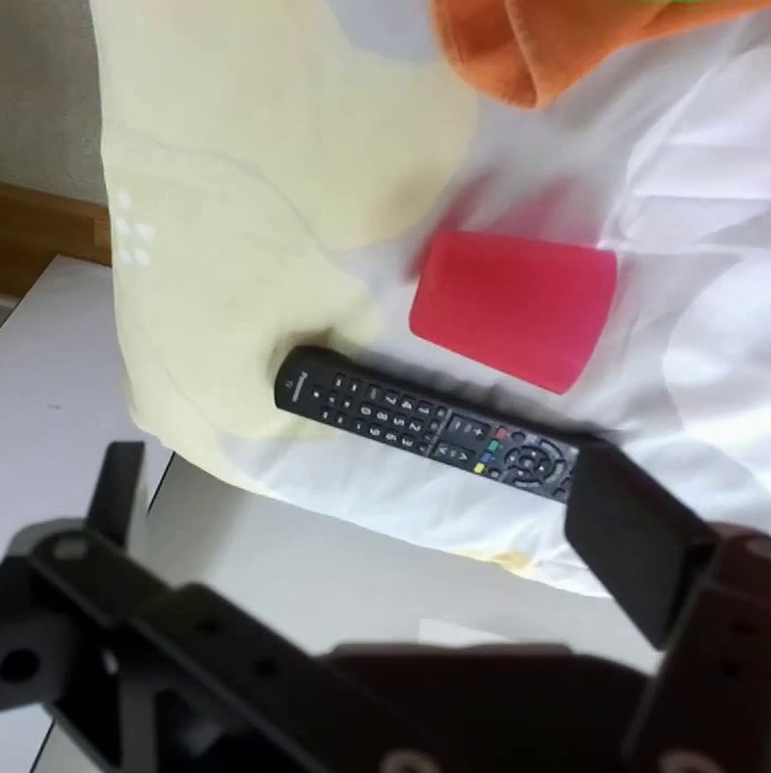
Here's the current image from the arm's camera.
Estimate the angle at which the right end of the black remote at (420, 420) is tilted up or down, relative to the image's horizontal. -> 20° down.
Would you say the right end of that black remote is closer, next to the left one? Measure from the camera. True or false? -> False.
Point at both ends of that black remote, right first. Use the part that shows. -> (576, 478) and (278, 367)
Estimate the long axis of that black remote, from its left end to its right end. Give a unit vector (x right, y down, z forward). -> x=0.93, y=0.35, z=0.14
